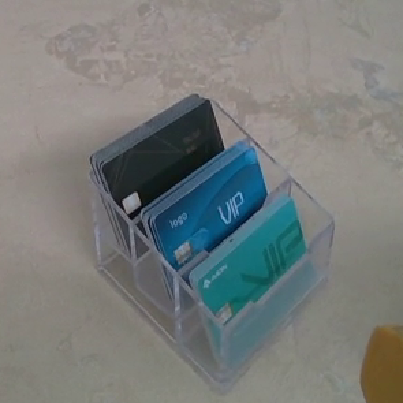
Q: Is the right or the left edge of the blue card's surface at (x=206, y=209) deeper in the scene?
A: The right edge
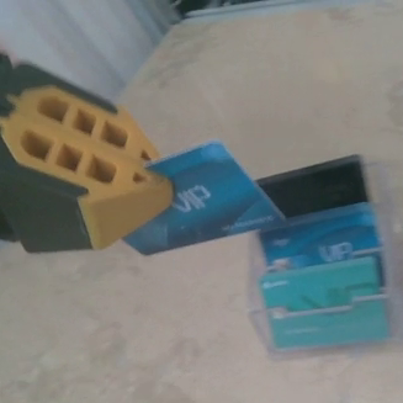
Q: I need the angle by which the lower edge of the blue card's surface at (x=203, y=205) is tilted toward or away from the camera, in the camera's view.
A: 51 degrees away from the camera
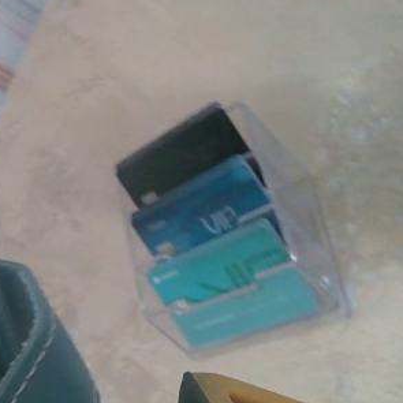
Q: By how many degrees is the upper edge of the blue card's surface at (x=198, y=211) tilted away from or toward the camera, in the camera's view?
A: 13 degrees toward the camera
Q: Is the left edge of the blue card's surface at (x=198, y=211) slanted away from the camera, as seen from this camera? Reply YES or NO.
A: YES
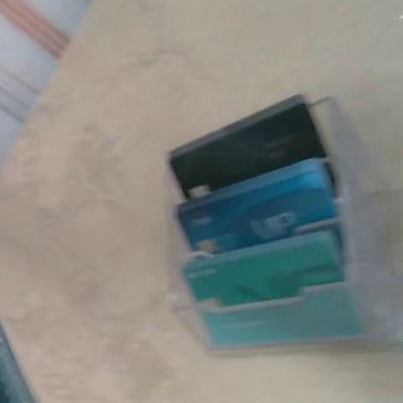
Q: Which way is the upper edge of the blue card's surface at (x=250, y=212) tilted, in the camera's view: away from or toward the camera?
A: Toward the camera
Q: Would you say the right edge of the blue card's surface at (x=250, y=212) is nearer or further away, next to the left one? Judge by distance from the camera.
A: Nearer
